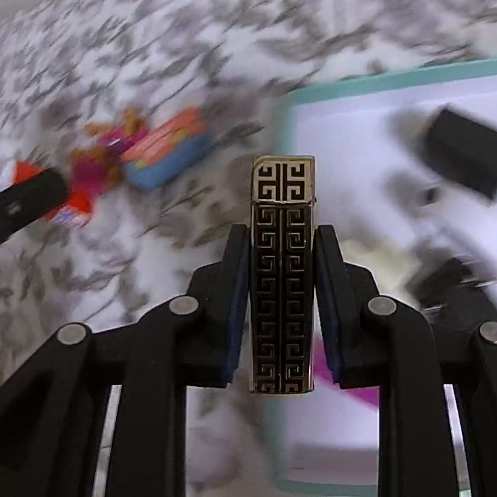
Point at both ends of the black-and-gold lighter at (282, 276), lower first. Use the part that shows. (281, 395) and (284, 155)
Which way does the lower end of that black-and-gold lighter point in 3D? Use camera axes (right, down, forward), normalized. (-0.02, 1.00, 0.04)
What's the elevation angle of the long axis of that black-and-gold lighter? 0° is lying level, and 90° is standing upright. 14 deg
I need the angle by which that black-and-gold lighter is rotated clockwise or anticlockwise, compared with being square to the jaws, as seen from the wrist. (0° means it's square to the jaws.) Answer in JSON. {"direction": "clockwise", "degrees": 1}
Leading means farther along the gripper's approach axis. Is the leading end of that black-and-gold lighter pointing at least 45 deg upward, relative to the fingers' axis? yes
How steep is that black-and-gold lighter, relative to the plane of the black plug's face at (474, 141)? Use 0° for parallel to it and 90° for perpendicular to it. 16 deg
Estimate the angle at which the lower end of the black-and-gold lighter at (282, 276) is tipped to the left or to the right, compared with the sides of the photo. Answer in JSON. {"direction": "left", "degrees": 1}
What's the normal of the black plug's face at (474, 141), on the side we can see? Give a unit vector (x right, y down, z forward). (-0.45, -0.26, -0.85)
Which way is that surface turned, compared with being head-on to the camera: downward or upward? up
